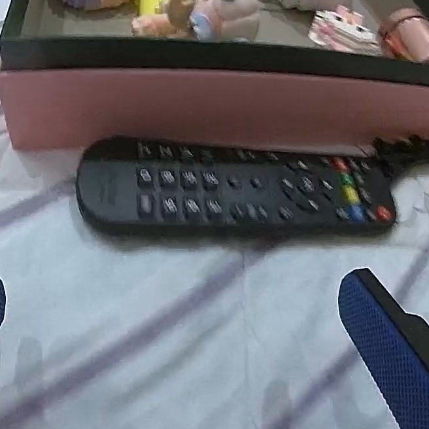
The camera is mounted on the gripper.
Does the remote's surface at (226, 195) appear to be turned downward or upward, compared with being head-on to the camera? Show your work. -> Normal (right, down, forward): x=0.27, y=-0.46, z=-0.85
Result: upward
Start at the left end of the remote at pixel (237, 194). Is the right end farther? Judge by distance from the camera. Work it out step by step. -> Ends: right (398, 199); left (74, 185)
Axis, left to right (right, down, forward): x=0.96, y=0.03, z=0.29
Result: yes
